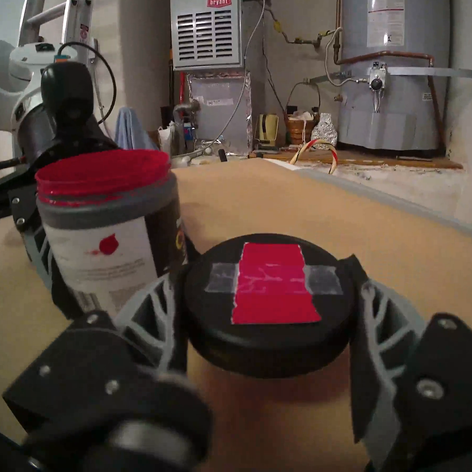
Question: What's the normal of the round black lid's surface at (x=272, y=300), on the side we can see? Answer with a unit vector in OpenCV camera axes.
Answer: x=-0.03, y=-0.82, z=-0.57

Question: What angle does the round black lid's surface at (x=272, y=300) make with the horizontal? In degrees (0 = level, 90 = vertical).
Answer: 4 degrees

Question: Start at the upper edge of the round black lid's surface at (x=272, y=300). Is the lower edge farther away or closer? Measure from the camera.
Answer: closer

